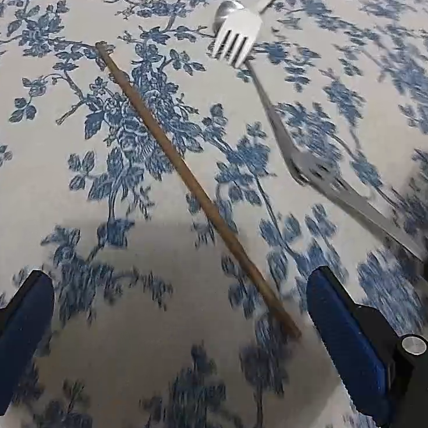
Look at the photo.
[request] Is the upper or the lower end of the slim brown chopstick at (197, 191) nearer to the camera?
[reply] the lower end
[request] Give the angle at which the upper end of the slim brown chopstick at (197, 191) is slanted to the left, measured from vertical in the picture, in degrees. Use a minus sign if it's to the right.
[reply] 34
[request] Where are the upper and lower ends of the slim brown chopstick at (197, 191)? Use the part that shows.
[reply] (96, 43) and (297, 338)
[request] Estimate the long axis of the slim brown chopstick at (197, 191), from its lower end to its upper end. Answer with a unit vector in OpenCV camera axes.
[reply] (-0.55, -0.81, 0.21)
